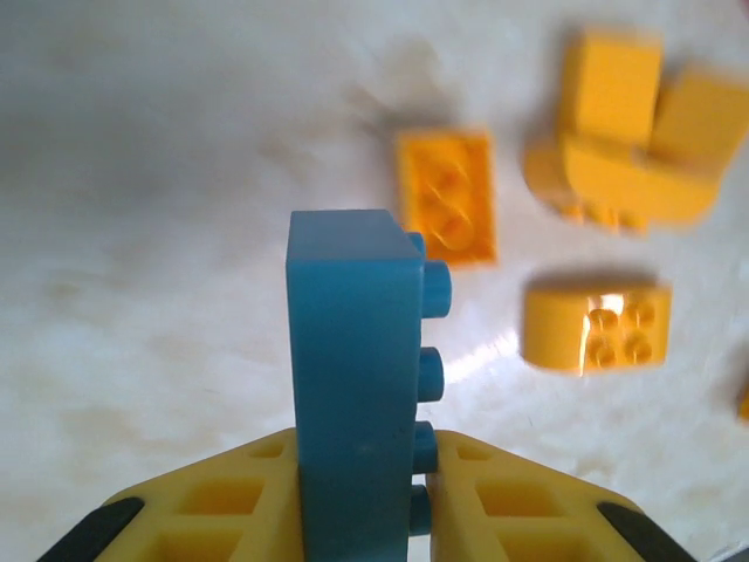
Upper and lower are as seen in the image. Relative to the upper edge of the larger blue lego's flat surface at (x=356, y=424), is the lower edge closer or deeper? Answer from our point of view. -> Deeper
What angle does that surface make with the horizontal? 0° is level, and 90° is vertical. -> 7°
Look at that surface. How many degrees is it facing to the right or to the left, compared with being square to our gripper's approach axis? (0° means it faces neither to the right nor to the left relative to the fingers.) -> 4° to the right
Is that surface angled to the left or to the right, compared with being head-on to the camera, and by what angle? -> 3° to the right
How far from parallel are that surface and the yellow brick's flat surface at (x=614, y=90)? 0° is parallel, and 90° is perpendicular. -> 7°
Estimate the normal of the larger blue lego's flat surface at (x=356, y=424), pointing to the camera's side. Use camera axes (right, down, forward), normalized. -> x=0.08, y=0.28, z=-0.96
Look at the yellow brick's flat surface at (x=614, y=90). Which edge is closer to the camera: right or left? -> The left edge
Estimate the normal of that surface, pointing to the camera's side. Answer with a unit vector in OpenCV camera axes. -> x=0.14, y=0.17, z=-0.97
